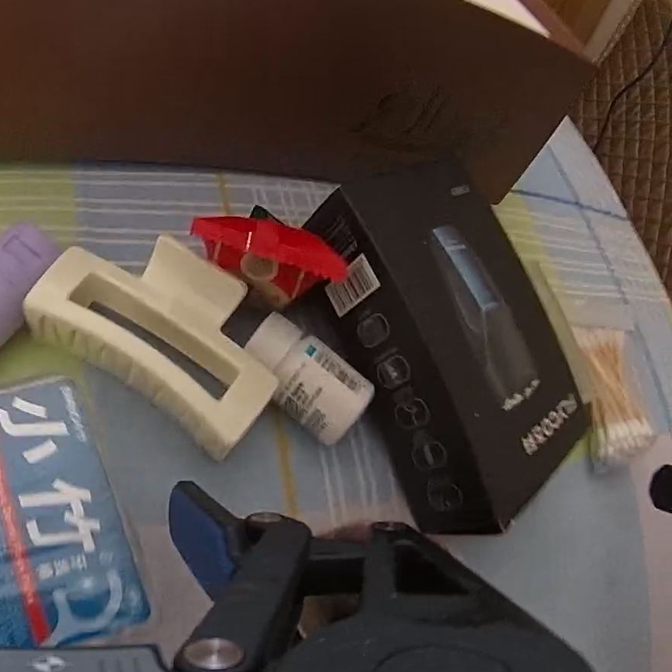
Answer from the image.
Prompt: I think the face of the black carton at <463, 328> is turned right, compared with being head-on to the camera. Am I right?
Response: yep

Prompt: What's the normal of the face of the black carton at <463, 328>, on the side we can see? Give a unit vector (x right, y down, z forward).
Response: [0.49, -0.35, -0.80]

